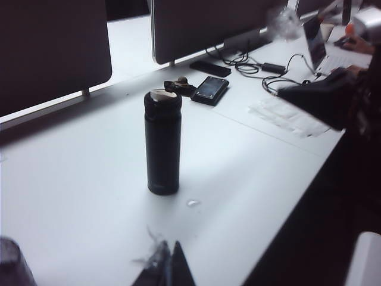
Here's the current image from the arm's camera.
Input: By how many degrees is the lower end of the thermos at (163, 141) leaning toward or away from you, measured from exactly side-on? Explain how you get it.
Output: Ends: lower (163, 195); upper (162, 88)
Axis, upper to lower (right, down, forward): (-0.06, 0.78, 0.62)
Result: Away by 40°.
